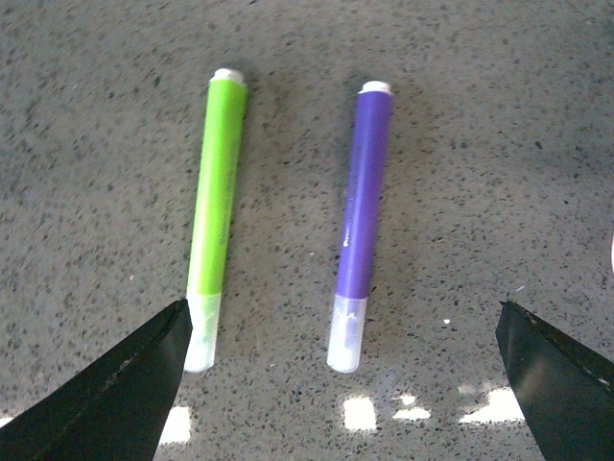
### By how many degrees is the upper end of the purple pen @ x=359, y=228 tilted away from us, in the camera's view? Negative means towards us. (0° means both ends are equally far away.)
-1

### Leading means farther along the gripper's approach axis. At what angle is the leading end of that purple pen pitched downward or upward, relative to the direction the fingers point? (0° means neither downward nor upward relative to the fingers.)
63 degrees upward

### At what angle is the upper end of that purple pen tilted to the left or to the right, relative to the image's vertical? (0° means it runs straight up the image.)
8 degrees to the right

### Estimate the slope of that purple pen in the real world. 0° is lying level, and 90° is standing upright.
0 degrees

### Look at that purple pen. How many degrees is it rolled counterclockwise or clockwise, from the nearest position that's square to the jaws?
7 degrees clockwise

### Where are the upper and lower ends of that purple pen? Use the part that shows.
x=379, y=81 and x=340, y=371

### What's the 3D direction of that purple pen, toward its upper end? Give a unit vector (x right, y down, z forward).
(0.13, -0.99, -0.04)

